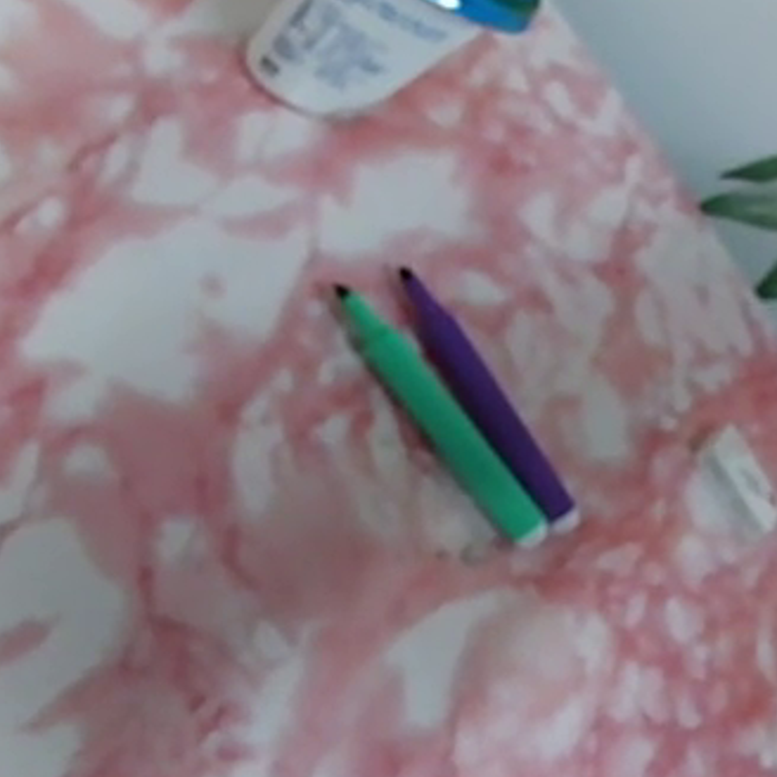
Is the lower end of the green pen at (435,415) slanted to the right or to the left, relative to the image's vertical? Right.
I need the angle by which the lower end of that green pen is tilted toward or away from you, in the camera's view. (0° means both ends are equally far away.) Away by 5°.
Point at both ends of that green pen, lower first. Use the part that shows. (536,544) and (336,286)
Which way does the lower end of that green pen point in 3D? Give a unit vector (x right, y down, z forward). (0.62, 0.79, 0.04)
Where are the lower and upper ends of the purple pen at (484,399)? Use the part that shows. (571,527) and (398,272)
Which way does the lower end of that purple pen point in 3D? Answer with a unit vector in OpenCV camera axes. (0.56, 0.82, -0.12)
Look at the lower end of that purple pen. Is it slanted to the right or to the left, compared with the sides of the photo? Right.
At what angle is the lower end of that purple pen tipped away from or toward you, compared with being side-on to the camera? Toward by 4°.
